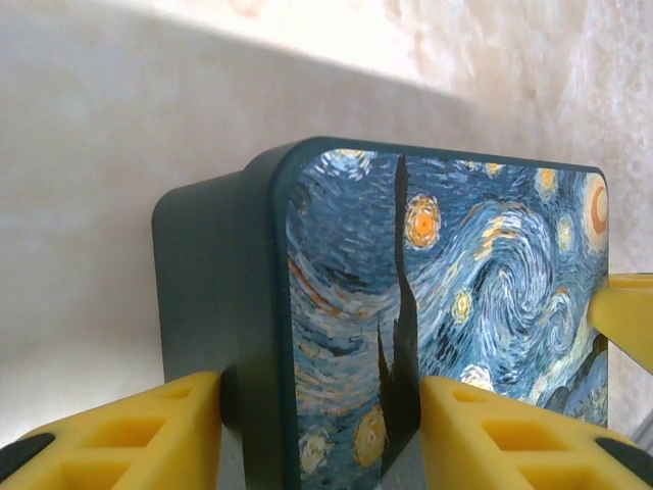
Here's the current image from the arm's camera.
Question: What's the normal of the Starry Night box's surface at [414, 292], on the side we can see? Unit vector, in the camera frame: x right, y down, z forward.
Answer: x=0.64, y=0.01, z=-0.76

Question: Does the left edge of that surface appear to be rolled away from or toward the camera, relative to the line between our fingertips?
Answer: Toward.

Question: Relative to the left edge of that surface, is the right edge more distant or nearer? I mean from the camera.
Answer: More distant.

